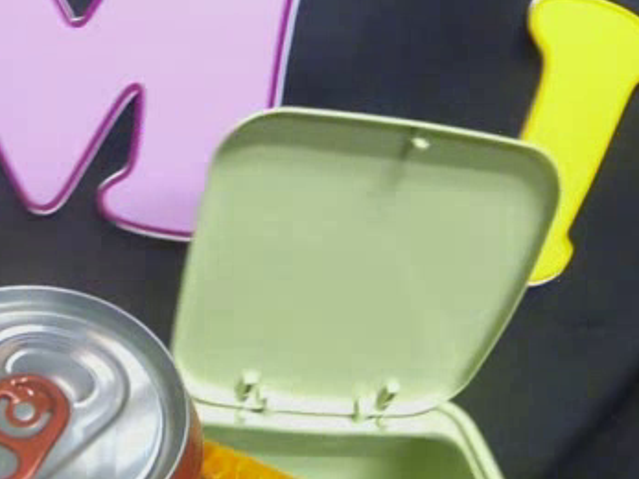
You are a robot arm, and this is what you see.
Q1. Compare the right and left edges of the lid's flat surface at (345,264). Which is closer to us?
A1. left

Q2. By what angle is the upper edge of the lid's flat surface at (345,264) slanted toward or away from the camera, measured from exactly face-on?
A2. toward by 31°

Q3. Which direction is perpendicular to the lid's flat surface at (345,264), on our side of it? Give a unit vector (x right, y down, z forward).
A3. x=0.15, y=0.46, z=-0.87

